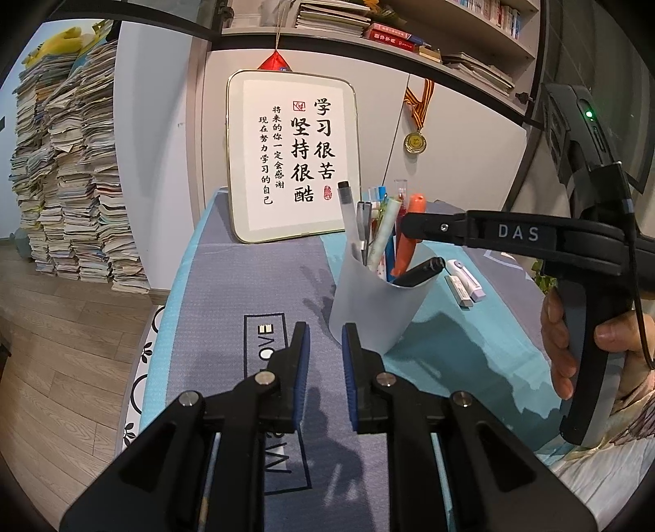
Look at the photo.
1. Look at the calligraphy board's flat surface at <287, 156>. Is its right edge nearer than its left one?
no
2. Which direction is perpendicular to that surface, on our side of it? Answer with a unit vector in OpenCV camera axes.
(0.46, 0.23, -0.86)
